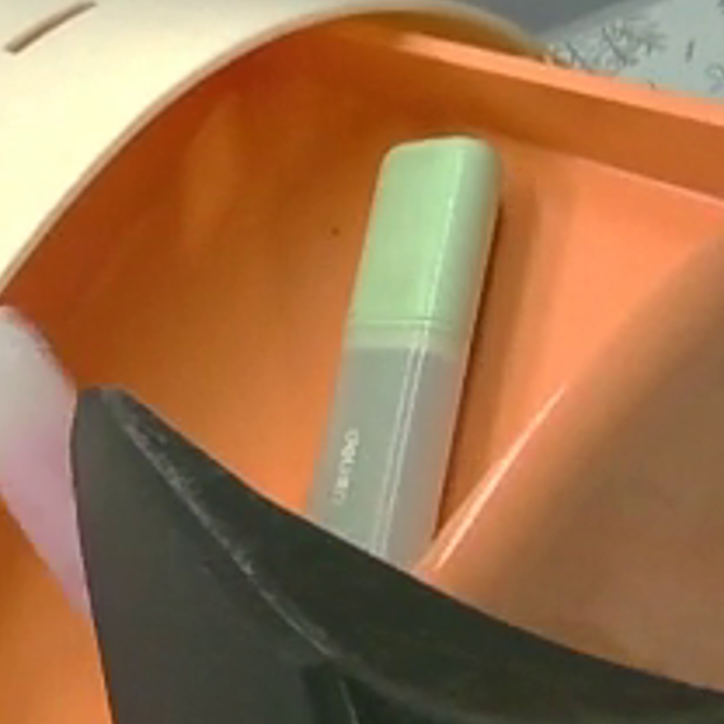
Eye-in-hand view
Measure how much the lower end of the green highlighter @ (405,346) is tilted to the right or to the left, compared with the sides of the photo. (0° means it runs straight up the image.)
left by 10 deg
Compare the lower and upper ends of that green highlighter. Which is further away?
upper
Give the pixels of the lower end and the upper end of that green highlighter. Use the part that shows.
(365,557) and (443,134)
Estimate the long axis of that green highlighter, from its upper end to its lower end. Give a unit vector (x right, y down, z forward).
(-0.18, 0.91, -0.37)
